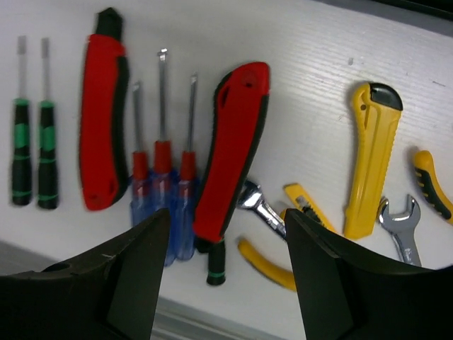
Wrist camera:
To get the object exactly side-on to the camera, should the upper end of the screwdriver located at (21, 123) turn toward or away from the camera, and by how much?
turn it 12 degrees away from the camera
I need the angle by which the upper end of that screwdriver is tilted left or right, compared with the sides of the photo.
0 degrees
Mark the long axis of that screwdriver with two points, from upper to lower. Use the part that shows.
(22, 35) and (21, 205)
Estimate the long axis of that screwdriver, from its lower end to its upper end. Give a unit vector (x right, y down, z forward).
(0.20, -0.95, -0.25)
